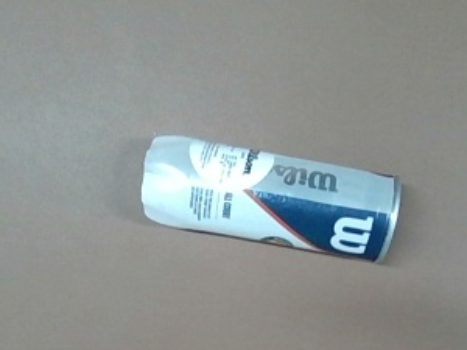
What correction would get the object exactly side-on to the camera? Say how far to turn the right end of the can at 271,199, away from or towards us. Turn it 1° away from us
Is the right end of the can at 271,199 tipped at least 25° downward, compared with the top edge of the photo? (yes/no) No
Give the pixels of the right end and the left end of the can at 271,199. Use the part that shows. 394,228 and 144,169
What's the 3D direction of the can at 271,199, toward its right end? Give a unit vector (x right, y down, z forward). x=0.97, y=0.21, z=-0.09
